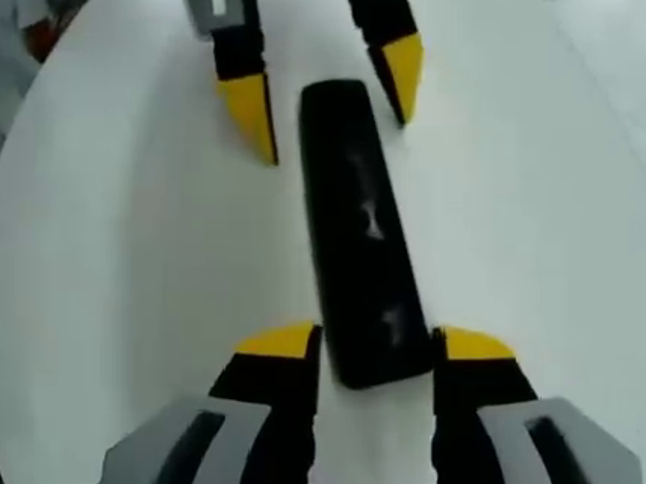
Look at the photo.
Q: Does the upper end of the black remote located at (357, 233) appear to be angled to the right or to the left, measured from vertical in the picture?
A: Left.
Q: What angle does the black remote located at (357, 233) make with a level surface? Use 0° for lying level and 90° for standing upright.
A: 0°.
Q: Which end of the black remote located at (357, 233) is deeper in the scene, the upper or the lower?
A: Upper.
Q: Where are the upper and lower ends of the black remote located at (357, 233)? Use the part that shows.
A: (329, 80) and (388, 383)
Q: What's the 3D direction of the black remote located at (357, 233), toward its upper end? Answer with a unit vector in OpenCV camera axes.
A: x=-0.14, y=-0.95, z=0.30
